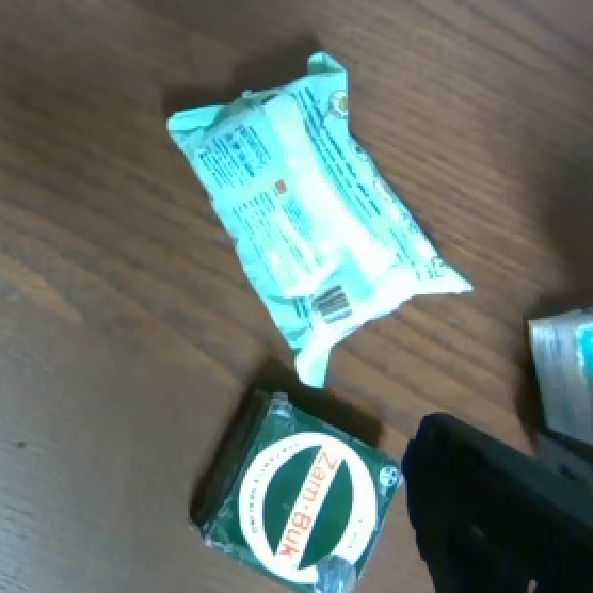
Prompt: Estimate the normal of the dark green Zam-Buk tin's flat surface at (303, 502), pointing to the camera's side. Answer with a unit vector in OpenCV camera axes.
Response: (0.41, -0.03, -0.91)

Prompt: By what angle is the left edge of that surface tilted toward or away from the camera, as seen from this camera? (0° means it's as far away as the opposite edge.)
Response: toward the camera by 24 degrees

